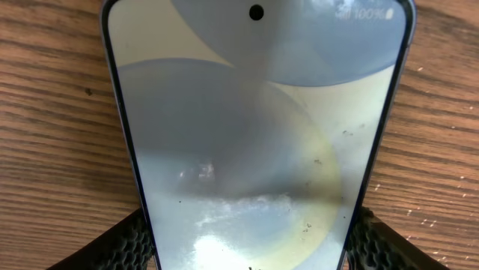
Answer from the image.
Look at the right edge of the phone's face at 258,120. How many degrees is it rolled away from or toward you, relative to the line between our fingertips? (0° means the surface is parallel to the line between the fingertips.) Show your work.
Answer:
Normal (right, down, forward): x=0.00, y=0.46, z=-0.89
Line between the fingertips: x=1.00, y=0.01, z=0.00
Result: 0°
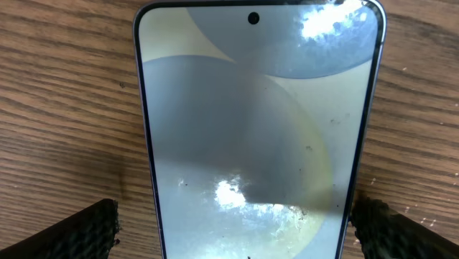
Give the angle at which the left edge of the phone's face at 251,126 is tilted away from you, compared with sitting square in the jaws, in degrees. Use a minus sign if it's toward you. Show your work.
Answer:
Normal (right, down, forward): x=-0.07, y=0.34, z=-0.94
Line between the fingertips: x=1.00, y=0.01, z=0.00
Result: 4
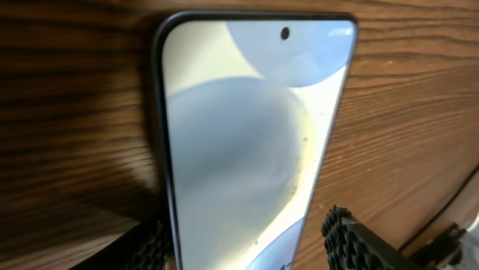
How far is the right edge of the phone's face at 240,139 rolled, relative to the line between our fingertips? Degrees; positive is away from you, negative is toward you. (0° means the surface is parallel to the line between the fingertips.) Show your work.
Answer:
Normal (right, down, forward): x=0.46, y=0.48, z=-0.75
Line between the fingertips: x=1.00, y=0.01, z=0.00
Result: 27
